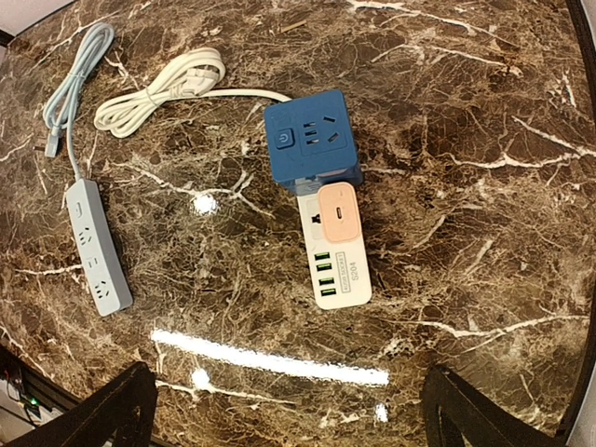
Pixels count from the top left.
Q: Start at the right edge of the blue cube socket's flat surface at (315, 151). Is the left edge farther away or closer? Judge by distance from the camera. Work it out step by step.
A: Normal (right, down, forward): [-0.24, -0.07, -0.97]
Result: Farther away
